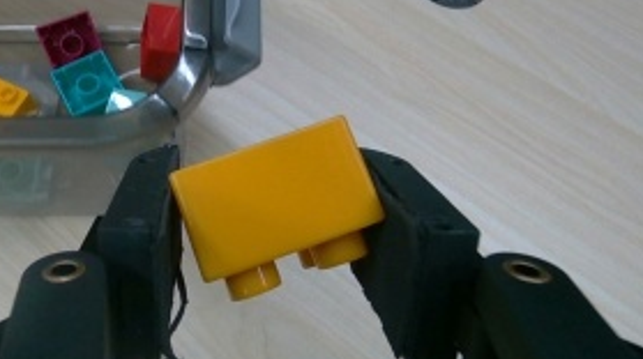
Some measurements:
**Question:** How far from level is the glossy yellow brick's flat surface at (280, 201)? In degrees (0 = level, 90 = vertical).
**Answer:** 19 deg

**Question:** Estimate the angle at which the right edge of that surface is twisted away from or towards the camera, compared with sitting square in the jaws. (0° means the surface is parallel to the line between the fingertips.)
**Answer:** 1 deg towards the camera

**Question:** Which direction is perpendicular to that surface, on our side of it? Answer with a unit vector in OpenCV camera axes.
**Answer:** (0.18, -0.05, -0.98)

